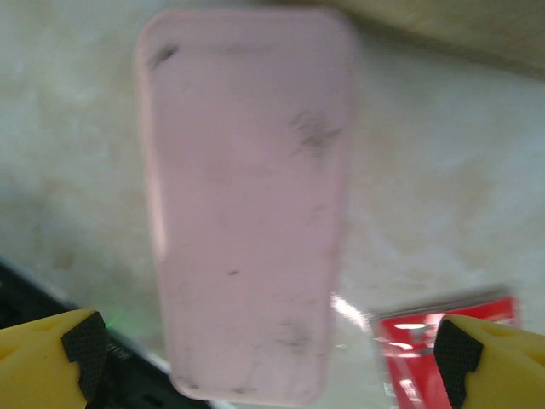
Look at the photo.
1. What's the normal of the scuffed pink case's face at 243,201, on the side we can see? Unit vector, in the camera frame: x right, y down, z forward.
(-0.07, 0.34, -0.94)
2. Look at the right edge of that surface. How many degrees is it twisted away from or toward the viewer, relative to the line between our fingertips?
4° toward
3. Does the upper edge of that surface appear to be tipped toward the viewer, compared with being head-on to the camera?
yes
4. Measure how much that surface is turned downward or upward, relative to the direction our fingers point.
6° up
